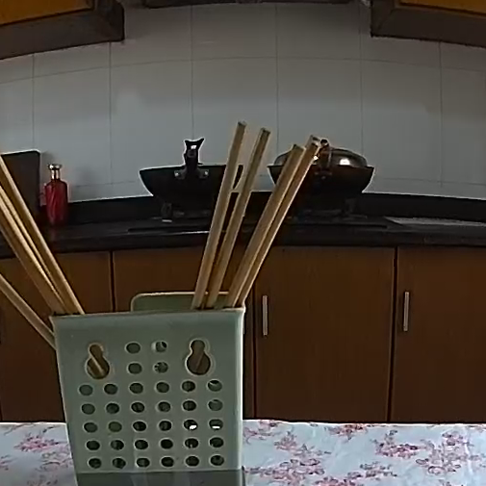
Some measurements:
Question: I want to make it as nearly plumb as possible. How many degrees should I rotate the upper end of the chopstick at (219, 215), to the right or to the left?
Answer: Turn it to the left by 14 deg.

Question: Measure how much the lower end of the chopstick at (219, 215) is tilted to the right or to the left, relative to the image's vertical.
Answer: To the left by 14 deg.

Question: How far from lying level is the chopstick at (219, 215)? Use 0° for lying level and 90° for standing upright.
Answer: 63 deg.

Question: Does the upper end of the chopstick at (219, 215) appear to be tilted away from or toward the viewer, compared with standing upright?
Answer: Toward the viewer.

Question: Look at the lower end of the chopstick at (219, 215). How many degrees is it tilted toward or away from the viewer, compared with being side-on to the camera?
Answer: Away from the viewer by 25 deg.

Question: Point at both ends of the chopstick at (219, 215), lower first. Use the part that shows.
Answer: (196, 309) and (243, 122)

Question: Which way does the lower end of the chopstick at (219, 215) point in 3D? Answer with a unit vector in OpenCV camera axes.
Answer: x=-0.23, y=0.86, z=0.44

